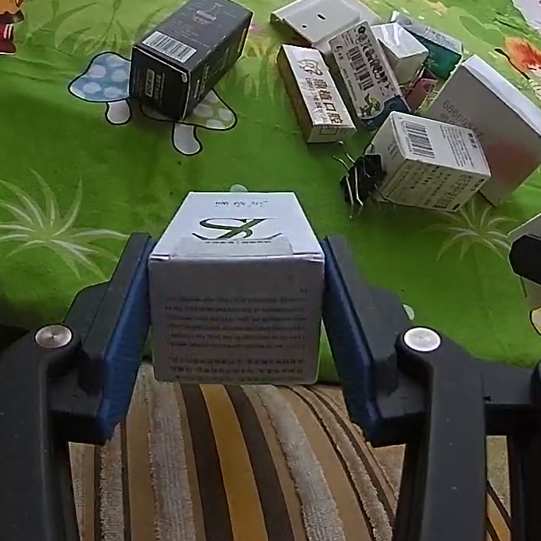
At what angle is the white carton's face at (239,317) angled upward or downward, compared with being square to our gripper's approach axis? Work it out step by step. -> Normal (right, down, forward): x=0.01, y=0.37, z=-0.93
Fingers: x=-0.08, y=-0.55, z=0.83
Result: Up by 11 degrees
